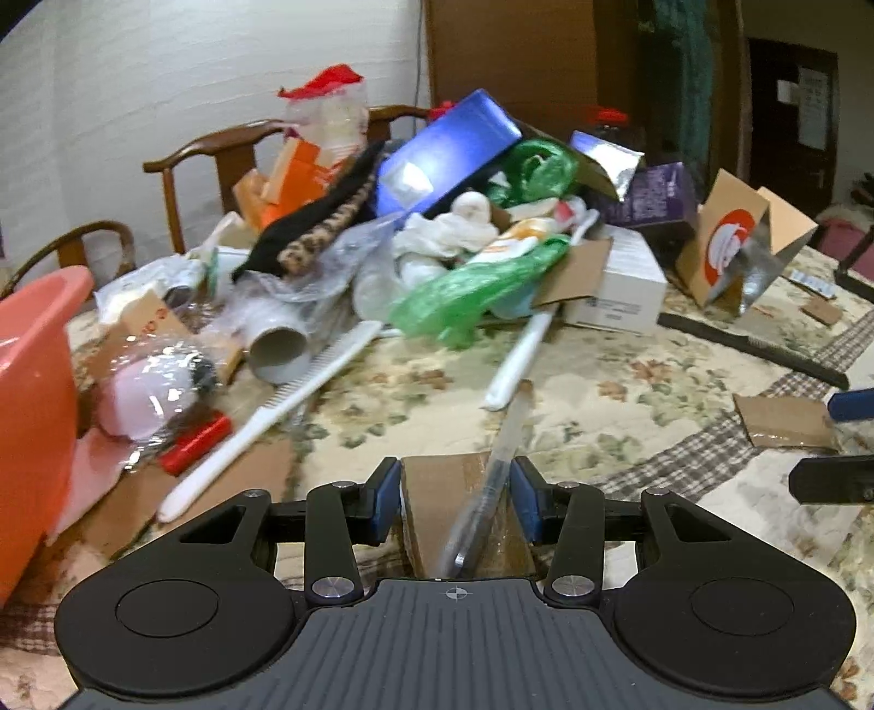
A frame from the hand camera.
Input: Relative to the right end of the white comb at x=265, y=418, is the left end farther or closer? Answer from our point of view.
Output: closer
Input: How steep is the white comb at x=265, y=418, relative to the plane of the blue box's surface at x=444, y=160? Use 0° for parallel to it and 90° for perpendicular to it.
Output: 52°
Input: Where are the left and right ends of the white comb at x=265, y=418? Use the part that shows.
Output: x=157, y=519 and x=381, y=321
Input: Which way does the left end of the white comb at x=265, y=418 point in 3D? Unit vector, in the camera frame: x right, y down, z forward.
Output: (-0.55, 0.55, -0.63)
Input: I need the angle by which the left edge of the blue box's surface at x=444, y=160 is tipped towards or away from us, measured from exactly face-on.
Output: away by 7°
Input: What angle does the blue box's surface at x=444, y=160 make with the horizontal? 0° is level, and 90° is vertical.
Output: 66°
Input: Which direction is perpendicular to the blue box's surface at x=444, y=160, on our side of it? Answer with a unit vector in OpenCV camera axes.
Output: (-0.14, 0.16, -0.98)
